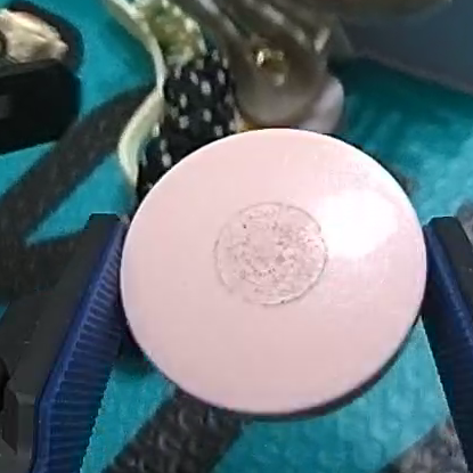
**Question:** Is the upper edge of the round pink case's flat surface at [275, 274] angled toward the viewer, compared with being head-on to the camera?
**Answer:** No.

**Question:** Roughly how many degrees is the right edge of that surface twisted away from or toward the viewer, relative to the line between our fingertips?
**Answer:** Toward by 5°.

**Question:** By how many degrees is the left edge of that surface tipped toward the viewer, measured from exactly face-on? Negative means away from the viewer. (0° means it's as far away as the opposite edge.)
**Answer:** -6

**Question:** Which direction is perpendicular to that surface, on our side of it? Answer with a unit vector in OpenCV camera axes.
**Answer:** [-0.14, -0.34, -0.93]

